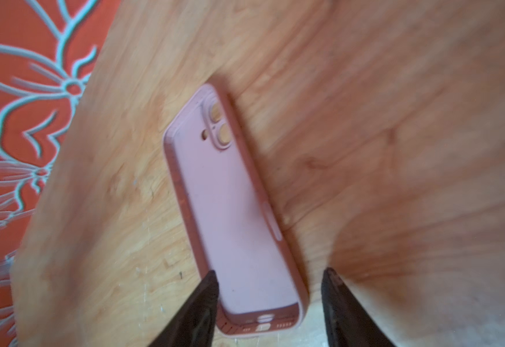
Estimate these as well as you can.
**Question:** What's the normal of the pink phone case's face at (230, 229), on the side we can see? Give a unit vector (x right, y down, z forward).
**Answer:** x=-0.60, y=0.05, z=-0.80

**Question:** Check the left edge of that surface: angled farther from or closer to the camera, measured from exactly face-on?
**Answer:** farther

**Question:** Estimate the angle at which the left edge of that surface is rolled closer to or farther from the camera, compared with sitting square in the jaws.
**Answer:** farther by 32 degrees

